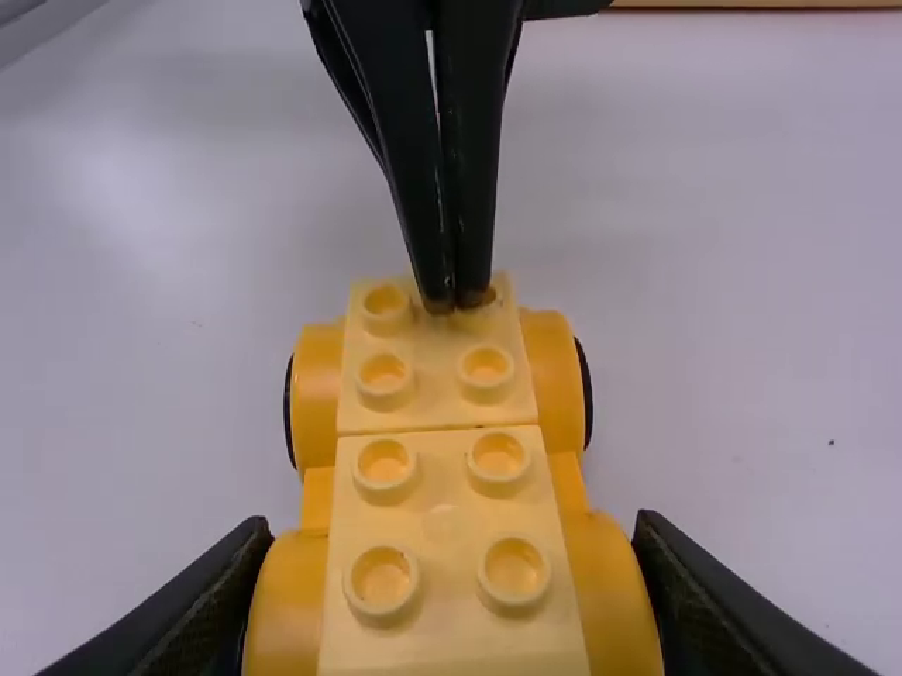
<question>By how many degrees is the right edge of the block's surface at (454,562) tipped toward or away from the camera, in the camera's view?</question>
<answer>1° toward</answer>
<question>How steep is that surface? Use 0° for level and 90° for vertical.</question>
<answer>1°</answer>
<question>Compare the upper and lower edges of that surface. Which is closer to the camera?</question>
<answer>lower</answer>
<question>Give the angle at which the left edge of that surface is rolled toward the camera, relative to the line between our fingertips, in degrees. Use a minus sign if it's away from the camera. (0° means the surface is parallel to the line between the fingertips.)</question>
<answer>0</answer>
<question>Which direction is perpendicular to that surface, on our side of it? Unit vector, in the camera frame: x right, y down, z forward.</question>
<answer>[-0.02, -0.68, -0.73]</answer>
